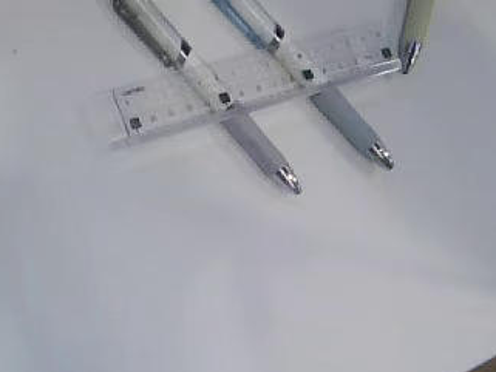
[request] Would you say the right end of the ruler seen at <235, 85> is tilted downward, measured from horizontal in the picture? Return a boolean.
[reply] False
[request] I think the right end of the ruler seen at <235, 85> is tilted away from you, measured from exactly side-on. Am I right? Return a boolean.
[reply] True
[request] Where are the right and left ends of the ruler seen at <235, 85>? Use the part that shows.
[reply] <396, 36> and <94, 128>
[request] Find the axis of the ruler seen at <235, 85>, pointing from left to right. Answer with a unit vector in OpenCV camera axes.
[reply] x=0.78, y=-0.25, z=0.57
